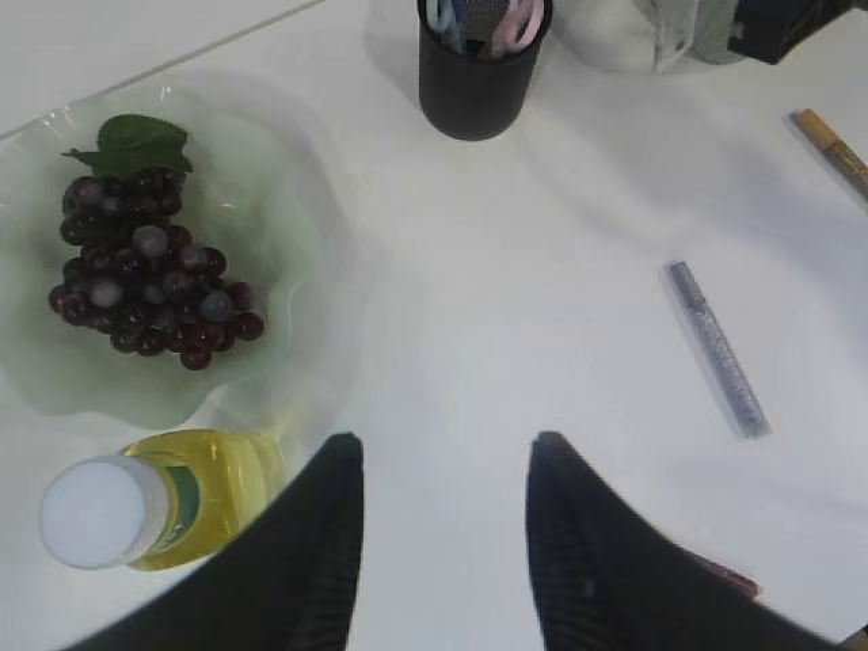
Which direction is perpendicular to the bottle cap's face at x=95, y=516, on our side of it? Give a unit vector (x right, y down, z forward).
(0.05, -0.18, -0.98)

